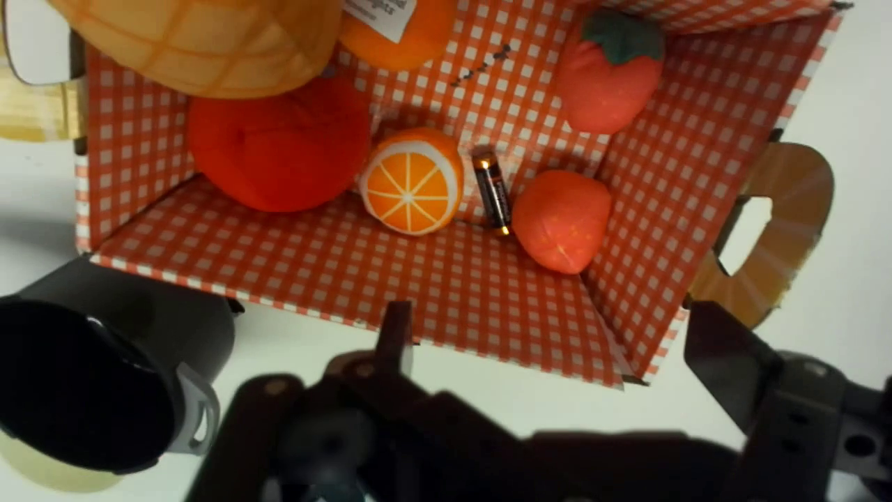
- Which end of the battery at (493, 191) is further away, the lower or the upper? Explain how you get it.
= Ends: upper (480, 146); lower (505, 235)
Axis, lower to upper (right, down, forward): (-0.30, -0.86, -0.42)
Result: The lower end
